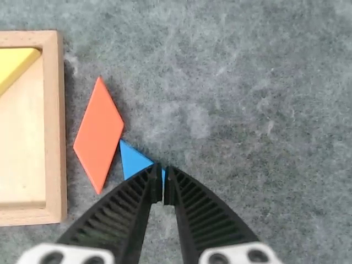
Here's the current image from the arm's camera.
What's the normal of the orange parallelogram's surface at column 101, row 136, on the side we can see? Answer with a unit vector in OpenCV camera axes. (0.15, 0.01, -0.99)
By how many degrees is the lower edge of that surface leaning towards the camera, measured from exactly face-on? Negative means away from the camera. -2
